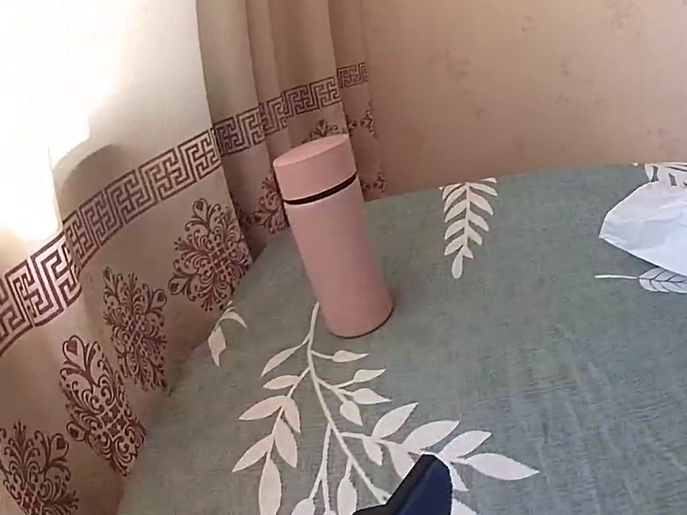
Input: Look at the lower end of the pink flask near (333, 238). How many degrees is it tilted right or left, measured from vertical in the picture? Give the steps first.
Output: Ends: lower (363, 334); upper (310, 141)
Result: 15° right.
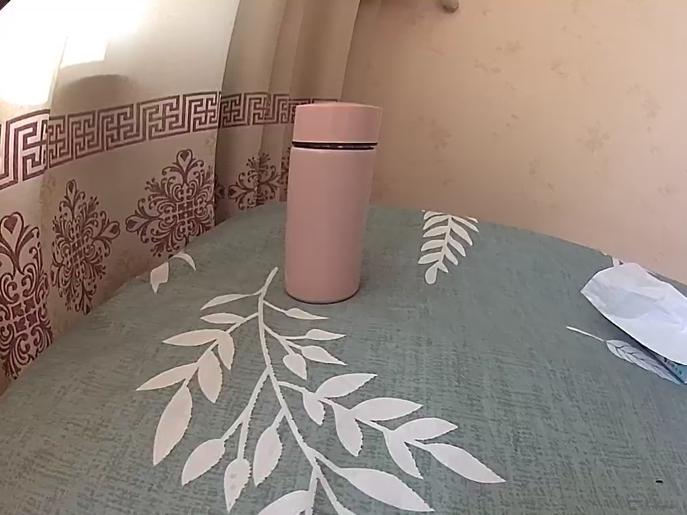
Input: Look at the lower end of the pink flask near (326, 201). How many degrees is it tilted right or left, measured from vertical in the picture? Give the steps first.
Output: Ends: lower (316, 304); upper (343, 101)
Result: 8° left.
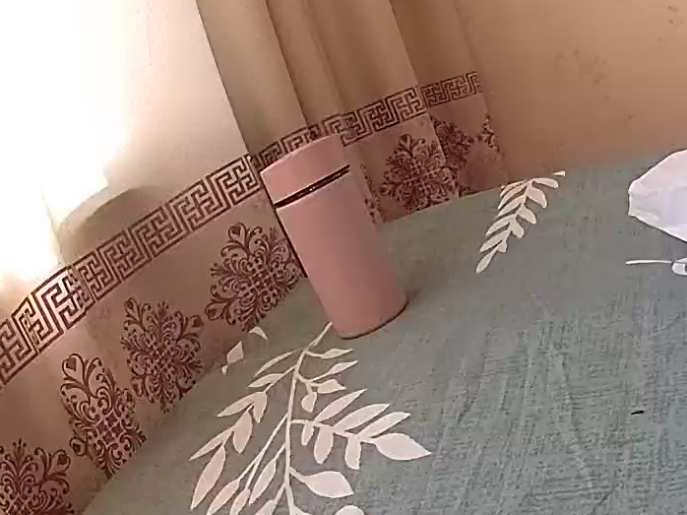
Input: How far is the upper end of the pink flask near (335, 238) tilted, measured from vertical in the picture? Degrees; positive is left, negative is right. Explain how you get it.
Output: Ends: upper (296, 149); lower (377, 327)
Result: 24
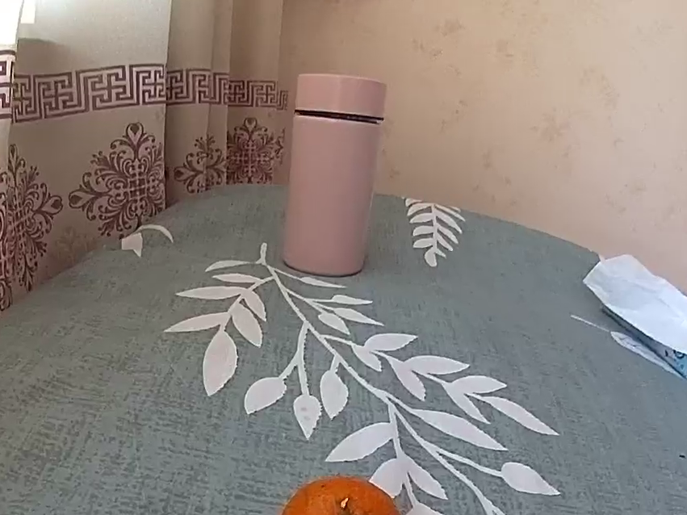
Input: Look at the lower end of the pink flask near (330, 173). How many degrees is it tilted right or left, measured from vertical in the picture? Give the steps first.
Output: Ends: lower (322, 276); upper (337, 74)
Result: 4° left.
